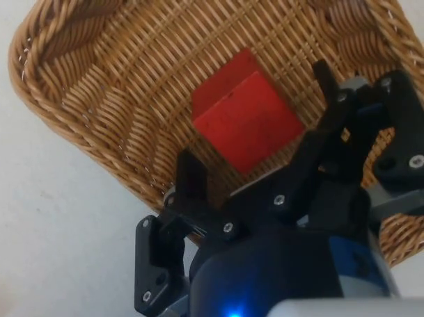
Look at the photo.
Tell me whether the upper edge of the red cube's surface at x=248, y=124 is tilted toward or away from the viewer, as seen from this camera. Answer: toward the viewer
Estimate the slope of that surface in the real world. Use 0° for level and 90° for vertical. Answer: 2°
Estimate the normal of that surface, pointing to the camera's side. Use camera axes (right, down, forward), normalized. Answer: (0.01, 0.53, -0.85)
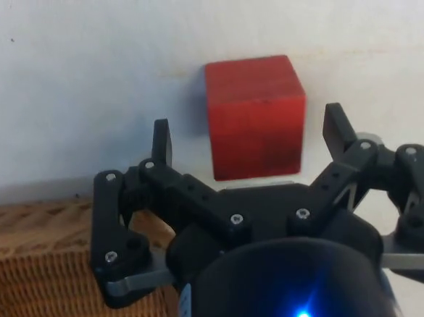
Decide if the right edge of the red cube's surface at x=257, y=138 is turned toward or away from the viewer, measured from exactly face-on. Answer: away from the viewer
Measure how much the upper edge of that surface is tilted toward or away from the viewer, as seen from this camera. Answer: 35° toward the viewer
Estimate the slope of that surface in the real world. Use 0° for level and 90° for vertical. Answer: 3°
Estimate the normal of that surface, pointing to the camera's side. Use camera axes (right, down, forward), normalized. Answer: (0.07, 0.60, -0.80)
